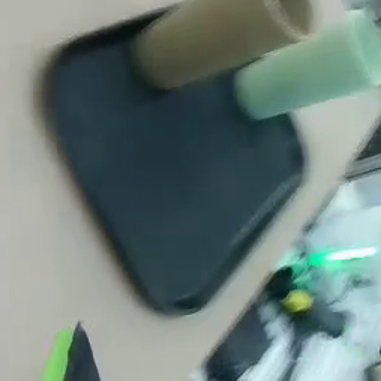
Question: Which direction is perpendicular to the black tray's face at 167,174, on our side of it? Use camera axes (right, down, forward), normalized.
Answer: [0.73, -0.22, -0.65]

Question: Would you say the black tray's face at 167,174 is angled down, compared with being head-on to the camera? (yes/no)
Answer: No

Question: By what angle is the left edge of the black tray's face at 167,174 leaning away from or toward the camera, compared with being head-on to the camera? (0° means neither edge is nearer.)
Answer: Toward by 46 deg

